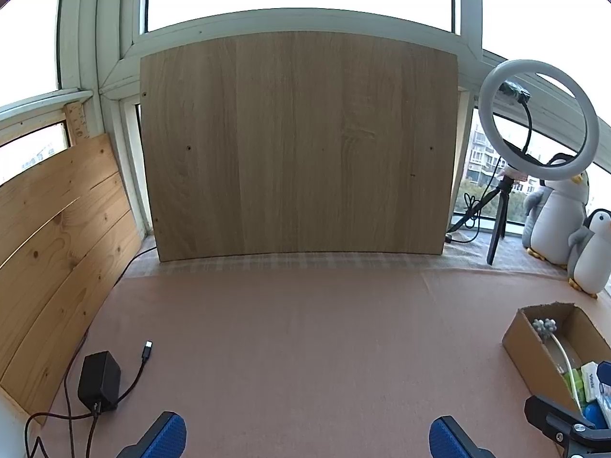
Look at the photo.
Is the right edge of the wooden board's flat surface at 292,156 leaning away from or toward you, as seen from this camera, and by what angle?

0 degrees

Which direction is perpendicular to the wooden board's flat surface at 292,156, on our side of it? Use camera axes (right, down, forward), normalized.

(0.04, 0.33, -0.94)

